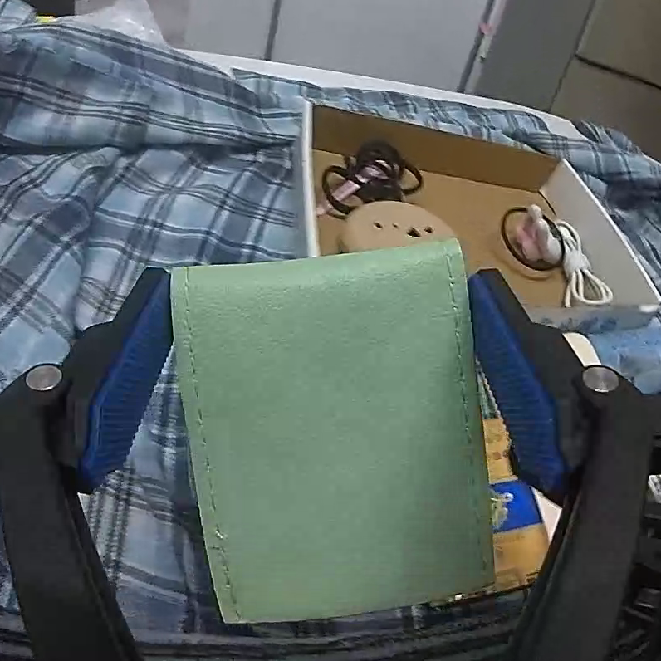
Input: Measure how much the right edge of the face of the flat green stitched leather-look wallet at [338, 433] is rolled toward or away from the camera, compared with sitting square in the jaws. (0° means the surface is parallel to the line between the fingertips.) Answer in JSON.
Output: {"direction": "toward", "degrees": 2}
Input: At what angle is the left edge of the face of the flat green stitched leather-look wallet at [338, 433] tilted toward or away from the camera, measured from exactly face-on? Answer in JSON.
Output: {"direction": "toward", "degrees": 1}
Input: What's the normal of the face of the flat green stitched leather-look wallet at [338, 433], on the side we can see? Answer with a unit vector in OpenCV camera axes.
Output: x=0.00, y=-0.07, z=-1.00
